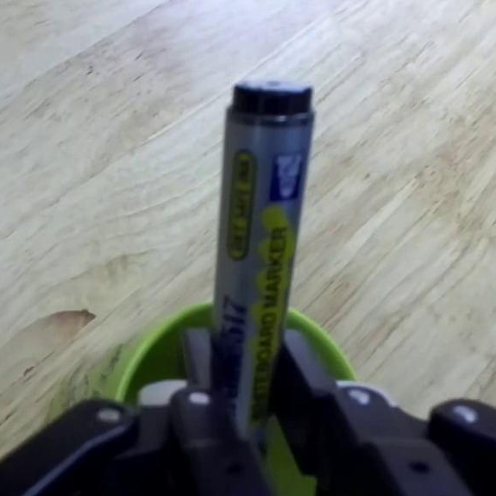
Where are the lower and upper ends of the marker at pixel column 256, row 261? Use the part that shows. column 232, row 433 and column 280, row 81
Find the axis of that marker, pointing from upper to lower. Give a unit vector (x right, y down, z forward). (-0.11, 0.93, 0.36)
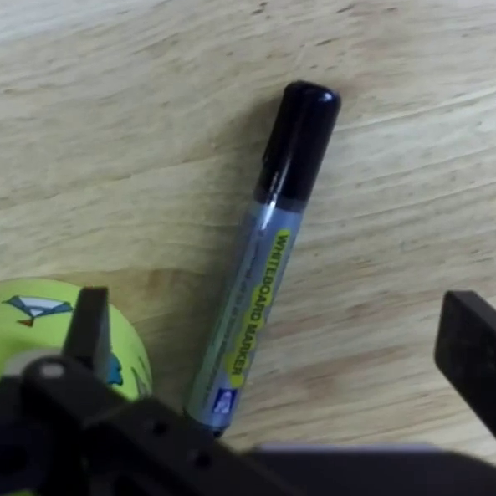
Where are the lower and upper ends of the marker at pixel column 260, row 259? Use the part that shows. column 206, row 431 and column 315, row 84
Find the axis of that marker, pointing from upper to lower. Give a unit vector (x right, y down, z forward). (-0.28, 0.93, 0.25)
